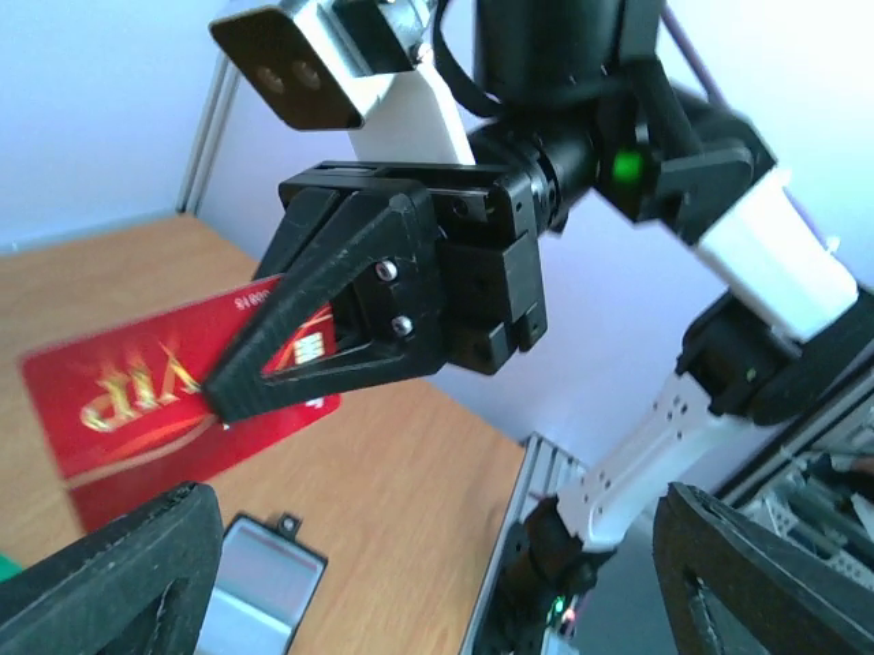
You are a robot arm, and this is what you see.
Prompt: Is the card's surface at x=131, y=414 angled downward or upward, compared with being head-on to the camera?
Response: Downward

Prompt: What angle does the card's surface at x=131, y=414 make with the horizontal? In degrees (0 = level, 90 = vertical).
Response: 60°

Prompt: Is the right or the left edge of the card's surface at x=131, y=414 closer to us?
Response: The left edge

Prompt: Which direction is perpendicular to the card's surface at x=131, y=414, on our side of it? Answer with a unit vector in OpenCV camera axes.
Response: [0.74, 0.20, -0.64]

